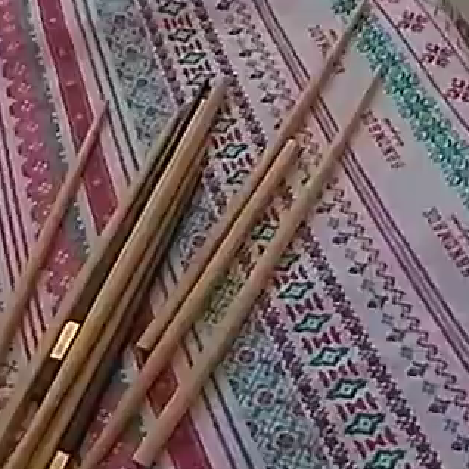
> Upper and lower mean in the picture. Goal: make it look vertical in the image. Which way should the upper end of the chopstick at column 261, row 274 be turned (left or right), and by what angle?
Turn it left by 31°
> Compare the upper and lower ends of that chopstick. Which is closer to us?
The lower end
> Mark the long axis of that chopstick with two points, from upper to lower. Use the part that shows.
column 377, row 76 and column 140, row 464
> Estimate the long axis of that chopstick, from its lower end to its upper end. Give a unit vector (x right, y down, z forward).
x=0.48, y=-0.78, z=0.40
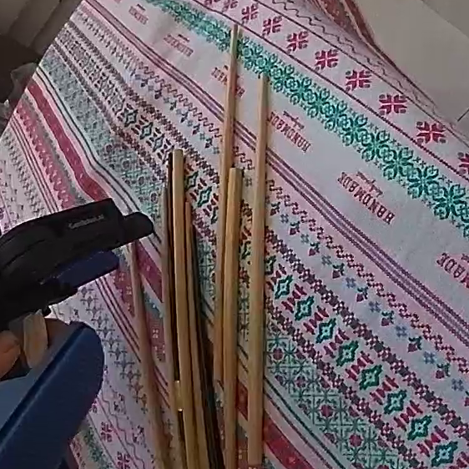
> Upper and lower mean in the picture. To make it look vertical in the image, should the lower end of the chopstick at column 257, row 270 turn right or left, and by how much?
Turn it right by 1°
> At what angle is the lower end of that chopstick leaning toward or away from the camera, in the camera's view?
Toward the camera by 8°
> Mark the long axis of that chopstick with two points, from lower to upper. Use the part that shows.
column 254, row 465 and column 265, row 74
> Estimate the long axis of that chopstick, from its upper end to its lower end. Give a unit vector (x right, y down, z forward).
x=-0.04, y=0.98, z=-0.18
